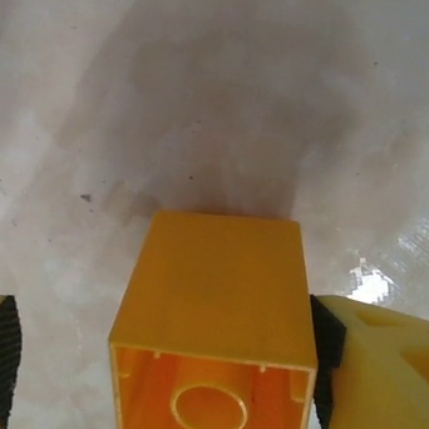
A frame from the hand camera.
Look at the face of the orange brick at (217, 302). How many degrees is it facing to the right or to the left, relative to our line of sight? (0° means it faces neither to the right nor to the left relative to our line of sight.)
to the right by 4 degrees
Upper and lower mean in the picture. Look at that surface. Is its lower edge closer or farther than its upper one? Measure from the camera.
closer
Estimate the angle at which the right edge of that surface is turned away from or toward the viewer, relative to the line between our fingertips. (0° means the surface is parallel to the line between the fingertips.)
toward the viewer by 1 degree
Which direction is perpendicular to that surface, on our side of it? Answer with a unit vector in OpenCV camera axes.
[0.04, -0.84, -0.54]
